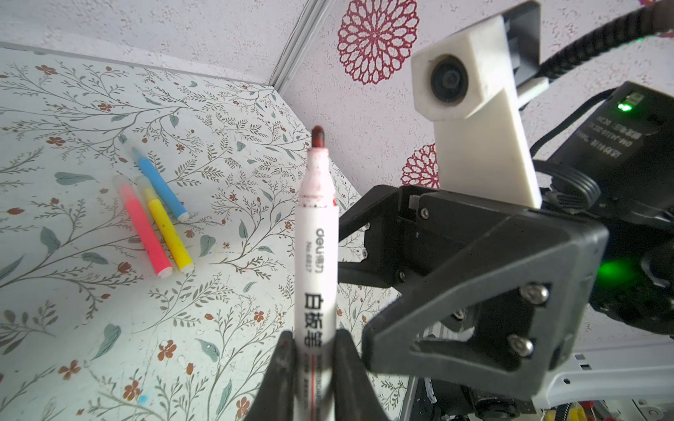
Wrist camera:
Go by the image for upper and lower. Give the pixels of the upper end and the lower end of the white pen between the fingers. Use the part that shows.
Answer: 317,126 and 314,420
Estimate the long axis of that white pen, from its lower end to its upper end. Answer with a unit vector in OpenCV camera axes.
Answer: (0.01, -1.00, -0.04)
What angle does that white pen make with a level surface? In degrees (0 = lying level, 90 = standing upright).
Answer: 37°
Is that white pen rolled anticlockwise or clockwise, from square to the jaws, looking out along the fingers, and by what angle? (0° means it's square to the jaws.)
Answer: 1° clockwise
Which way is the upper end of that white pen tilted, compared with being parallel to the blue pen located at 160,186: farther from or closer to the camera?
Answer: closer to the camera
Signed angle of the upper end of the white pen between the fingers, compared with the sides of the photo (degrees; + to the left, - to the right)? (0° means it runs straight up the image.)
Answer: -1
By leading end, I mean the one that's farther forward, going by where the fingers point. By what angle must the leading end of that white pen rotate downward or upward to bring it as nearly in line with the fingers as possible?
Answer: turn it 65° downward
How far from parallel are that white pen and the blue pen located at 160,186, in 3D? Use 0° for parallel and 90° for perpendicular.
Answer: 43°
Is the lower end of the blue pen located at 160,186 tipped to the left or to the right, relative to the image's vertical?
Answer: to the right
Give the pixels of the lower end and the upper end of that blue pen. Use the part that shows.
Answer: 186,220 and 132,147
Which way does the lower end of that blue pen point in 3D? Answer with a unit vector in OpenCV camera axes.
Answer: (0.66, 0.75, -0.06)
